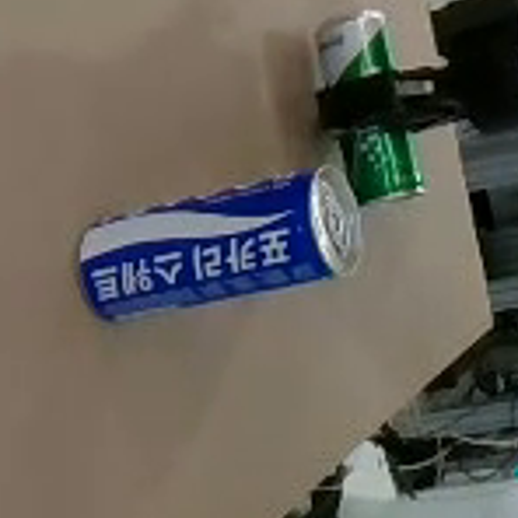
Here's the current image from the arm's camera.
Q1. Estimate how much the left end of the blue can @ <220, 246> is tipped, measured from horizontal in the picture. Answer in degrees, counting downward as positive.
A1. 12

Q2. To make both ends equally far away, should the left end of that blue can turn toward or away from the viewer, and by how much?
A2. Turn it 25 deg toward the viewer.

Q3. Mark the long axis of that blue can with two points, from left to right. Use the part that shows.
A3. <80, 278> and <359, 217>

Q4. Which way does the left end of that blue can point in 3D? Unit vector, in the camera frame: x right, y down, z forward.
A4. (-0.90, 0.18, 0.40)

